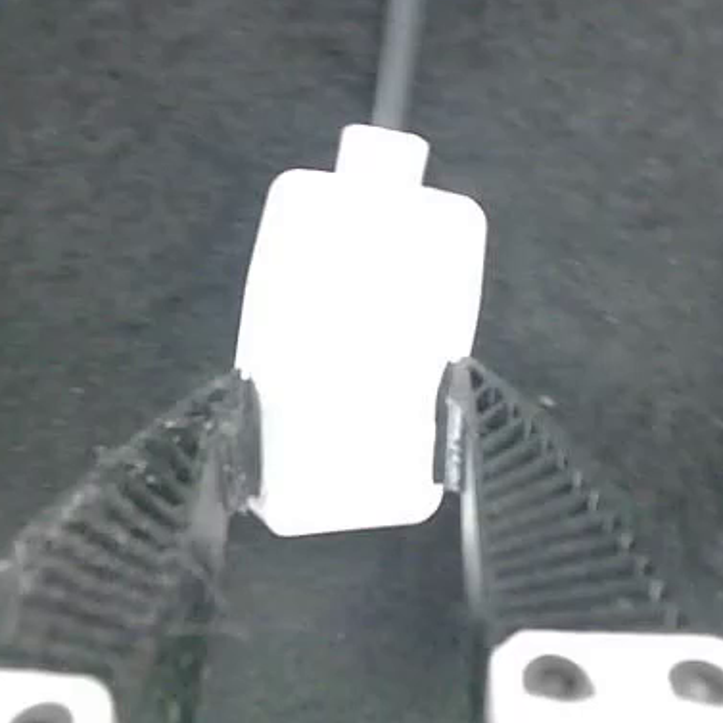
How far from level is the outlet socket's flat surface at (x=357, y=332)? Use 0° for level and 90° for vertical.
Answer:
7 deg.
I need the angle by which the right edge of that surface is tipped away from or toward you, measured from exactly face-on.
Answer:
Away from me by 7 deg.
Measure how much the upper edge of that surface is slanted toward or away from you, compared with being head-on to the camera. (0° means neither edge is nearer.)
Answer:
Toward me by 8 deg.
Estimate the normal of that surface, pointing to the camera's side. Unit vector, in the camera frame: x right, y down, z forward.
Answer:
[0.12, 0.17, -0.98]
